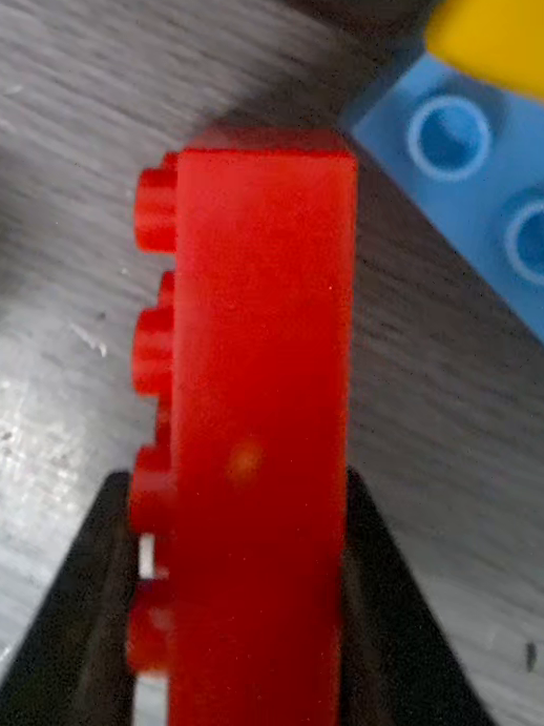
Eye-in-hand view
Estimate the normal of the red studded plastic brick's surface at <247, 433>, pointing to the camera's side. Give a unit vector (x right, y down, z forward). x=0.04, y=0.34, z=-0.94
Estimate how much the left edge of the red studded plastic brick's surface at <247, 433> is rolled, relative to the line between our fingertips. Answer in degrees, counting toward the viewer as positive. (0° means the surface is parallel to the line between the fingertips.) -1
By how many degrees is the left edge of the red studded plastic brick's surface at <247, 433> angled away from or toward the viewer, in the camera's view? toward by 1 deg
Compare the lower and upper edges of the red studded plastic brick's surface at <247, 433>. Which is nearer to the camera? upper
